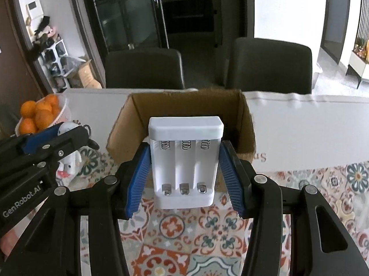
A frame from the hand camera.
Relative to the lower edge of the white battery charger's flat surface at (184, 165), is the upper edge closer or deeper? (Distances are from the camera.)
closer

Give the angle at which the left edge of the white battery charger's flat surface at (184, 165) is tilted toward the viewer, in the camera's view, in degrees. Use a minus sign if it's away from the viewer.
2

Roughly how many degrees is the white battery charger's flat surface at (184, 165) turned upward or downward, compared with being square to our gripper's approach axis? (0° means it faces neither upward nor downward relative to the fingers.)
5 deg up

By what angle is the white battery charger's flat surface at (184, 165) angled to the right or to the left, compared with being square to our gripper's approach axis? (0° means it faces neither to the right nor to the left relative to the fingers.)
1 deg right

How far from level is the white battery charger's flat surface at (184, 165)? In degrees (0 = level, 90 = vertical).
62 deg

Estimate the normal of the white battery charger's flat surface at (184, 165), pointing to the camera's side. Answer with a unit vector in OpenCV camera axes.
(0.03, 0.38, -0.92)

